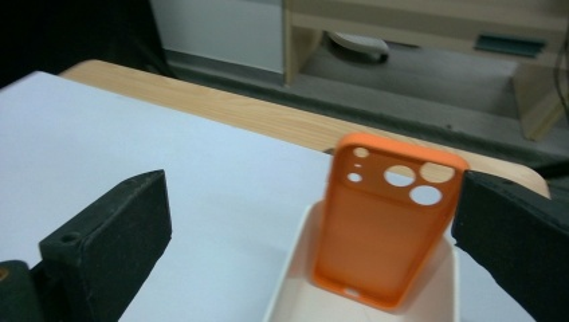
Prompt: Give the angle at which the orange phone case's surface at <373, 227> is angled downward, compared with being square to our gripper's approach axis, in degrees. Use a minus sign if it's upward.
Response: 19

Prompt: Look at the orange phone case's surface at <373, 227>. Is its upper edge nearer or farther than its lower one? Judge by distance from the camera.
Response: nearer

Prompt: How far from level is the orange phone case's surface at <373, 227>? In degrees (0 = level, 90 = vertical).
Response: 81°

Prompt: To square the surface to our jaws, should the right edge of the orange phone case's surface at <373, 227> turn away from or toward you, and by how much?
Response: turn it 17° away from me

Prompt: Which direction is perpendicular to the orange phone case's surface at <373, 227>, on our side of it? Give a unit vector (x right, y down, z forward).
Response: [-0.29, 0.58, -0.76]

